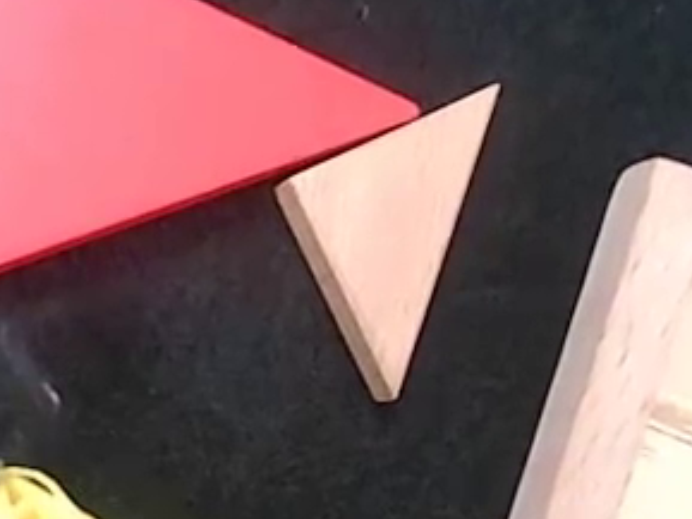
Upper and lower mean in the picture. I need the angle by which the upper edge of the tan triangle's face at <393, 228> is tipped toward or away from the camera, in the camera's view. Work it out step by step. Normal (right, down, forward): [0.37, -0.11, -0.92]
Result: 8° away from the camera
